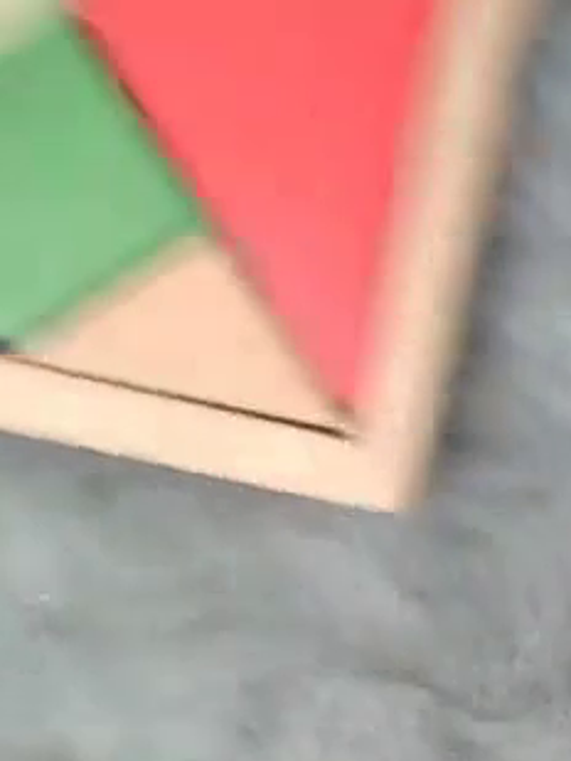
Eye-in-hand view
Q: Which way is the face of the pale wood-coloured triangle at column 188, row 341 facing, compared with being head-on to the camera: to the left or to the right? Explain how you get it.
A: Normal (right, down, forward): [-0.40, 0.01, -0.92]
Result: Left.
